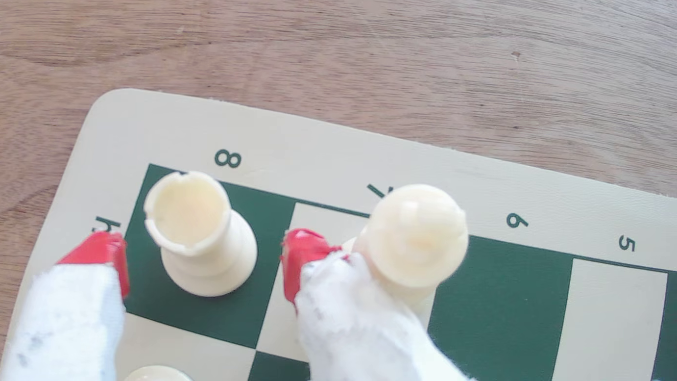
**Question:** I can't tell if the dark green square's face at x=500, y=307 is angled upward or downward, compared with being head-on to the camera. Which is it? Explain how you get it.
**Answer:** Normal (right, down, forward): [0.07, -0.33, -0.94]
Result: upward

